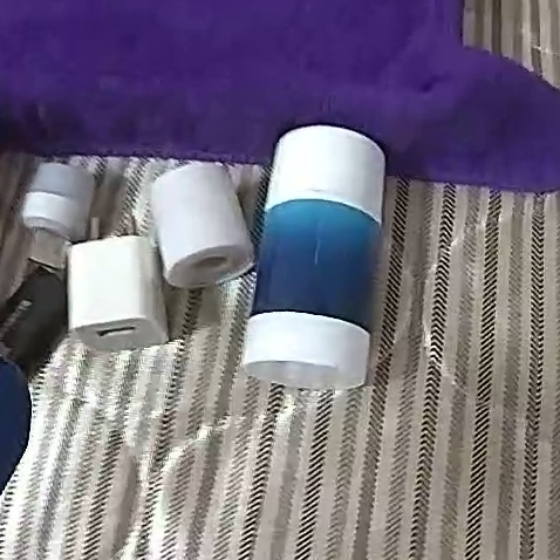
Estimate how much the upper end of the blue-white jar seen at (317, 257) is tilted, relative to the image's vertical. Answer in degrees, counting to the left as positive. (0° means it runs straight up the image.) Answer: -7
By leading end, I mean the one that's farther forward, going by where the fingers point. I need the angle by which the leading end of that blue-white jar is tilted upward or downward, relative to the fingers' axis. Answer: Upward by 47°.
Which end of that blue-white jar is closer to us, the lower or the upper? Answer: The lower end.
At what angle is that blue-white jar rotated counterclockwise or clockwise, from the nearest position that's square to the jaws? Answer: Clockwise by 7°.
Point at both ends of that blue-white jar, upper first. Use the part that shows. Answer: (332, 127) and (302, 388)
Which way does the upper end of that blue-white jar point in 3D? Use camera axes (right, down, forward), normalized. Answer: [0.13, -0.94, 0.31]
